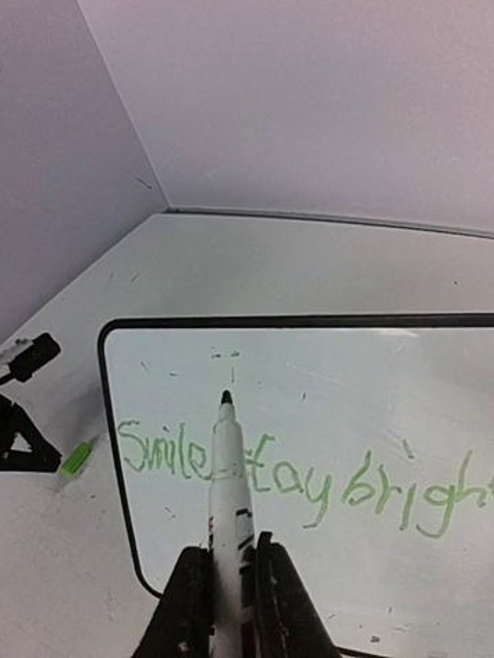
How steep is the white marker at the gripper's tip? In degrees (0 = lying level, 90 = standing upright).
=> 11 degrees
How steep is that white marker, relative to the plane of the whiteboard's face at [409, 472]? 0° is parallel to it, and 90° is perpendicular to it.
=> 58 degrees
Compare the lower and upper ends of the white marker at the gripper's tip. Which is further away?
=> upper
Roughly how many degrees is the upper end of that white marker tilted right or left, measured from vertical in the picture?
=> 0 degrees
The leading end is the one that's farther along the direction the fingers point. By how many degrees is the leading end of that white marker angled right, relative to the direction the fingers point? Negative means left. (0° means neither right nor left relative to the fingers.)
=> 0
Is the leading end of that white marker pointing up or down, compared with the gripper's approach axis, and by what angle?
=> 0 degrees
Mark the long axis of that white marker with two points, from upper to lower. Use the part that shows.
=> [231, 391] and [232, 657]
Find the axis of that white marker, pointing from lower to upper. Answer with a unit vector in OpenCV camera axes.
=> (-0.03, -0.44, 0.90)
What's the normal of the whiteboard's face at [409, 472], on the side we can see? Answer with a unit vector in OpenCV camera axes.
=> (-0.46, 0.21, -0.86)
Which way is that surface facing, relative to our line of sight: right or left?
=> left
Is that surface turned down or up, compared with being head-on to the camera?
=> down
